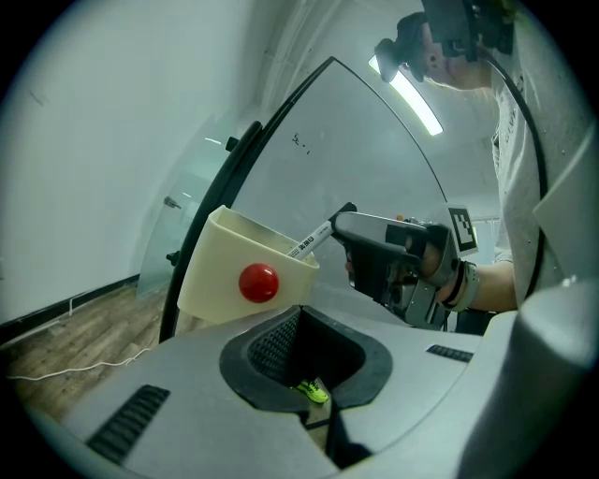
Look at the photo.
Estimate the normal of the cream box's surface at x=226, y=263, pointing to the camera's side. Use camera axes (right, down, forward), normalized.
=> x=0.38, y=0.07, z=-0.92
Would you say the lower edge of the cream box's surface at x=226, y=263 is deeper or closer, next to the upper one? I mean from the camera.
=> deeper
